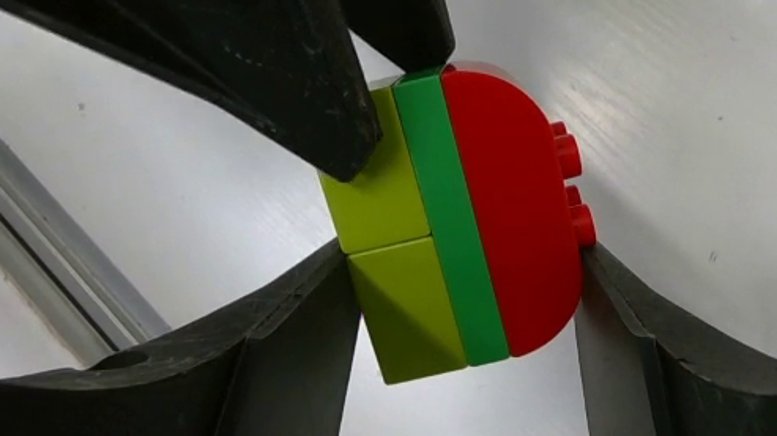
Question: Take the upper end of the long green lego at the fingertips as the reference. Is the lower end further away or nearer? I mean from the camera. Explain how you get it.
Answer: Ends: lower (x=491, y=363); upper (x=413, y=74)
Axis, upper to lower (right, down, forward): (0.28, 0.94, 0.22)
Result: further away

